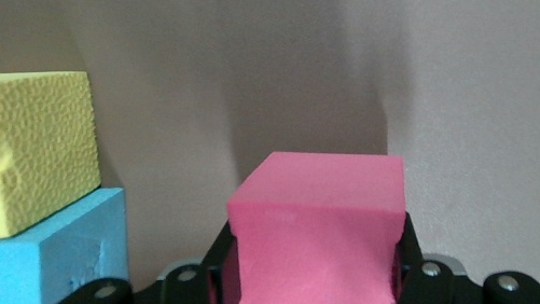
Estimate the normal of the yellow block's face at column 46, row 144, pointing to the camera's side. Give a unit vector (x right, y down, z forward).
(0.98, -0.06, -0.19)

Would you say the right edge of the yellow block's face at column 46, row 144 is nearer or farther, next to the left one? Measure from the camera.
Farther.

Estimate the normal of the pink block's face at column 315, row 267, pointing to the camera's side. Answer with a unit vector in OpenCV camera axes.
(-0.26, 0.32, -0.91)

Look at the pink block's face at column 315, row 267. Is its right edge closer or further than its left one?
Closer.

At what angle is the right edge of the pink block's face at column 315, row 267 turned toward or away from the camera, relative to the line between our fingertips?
Toward by 5 deg.

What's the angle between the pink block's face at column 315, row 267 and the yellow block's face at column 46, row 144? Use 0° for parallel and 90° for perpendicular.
85 deg.

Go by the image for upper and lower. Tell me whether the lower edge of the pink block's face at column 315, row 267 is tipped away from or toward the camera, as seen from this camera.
Away.

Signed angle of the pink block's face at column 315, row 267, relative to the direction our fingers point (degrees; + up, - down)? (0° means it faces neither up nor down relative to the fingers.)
-2

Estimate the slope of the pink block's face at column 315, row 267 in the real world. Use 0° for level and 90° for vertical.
7 deg.

